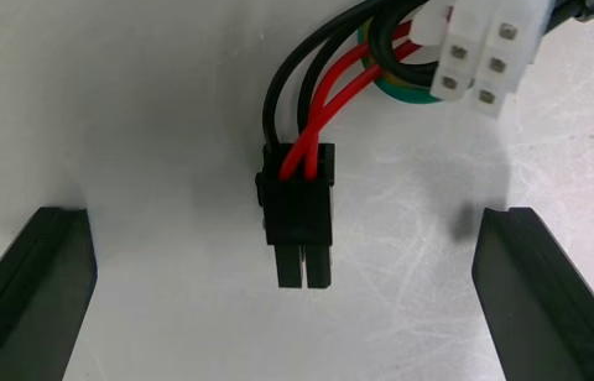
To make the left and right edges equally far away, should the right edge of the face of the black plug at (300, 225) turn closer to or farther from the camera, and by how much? 0 deg
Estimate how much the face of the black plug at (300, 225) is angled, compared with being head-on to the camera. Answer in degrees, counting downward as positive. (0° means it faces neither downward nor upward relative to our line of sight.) 42
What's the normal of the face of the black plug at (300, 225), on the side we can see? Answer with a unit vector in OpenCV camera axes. x=-0.01, y=0.62, z=-0.79
